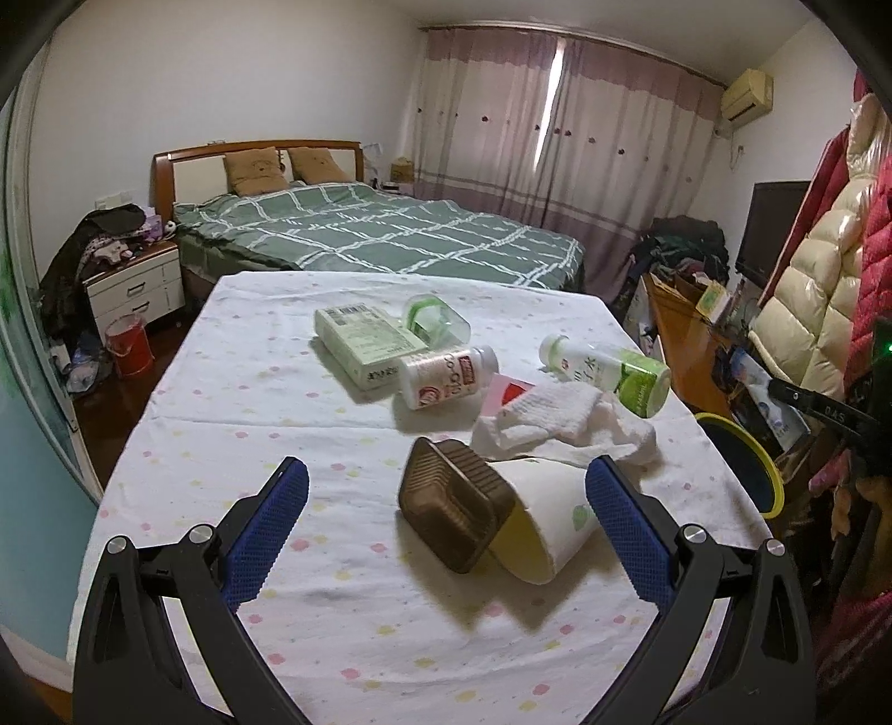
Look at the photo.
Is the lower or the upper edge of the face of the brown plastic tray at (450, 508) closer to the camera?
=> The upper edge.
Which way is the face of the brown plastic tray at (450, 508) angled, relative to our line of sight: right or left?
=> Left.
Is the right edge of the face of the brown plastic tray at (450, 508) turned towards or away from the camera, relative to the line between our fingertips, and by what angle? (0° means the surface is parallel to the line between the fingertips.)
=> 45° towards the camera.
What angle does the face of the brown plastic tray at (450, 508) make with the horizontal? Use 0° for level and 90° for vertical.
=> 79°.
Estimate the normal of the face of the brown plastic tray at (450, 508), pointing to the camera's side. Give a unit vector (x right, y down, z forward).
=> [-0.69, 0.12, -0.71]
